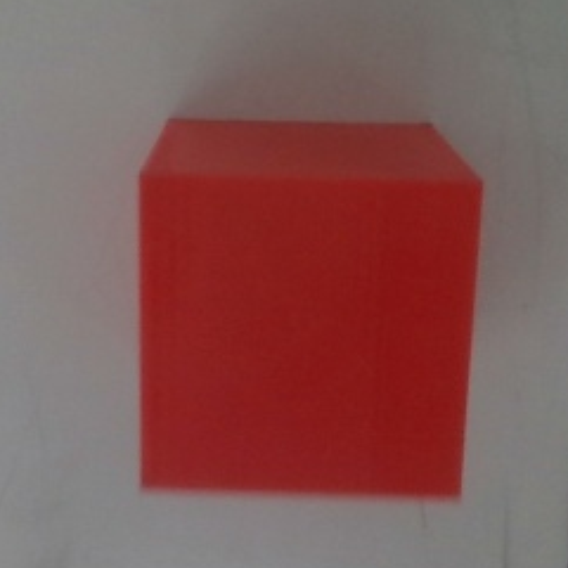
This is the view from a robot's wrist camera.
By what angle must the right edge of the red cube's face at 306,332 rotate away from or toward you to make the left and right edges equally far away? Turn it toward me by 3 deg.
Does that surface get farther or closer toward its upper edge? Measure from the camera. Closer.
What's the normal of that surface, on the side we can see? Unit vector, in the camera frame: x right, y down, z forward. (0.04, 0.29, -0.96)
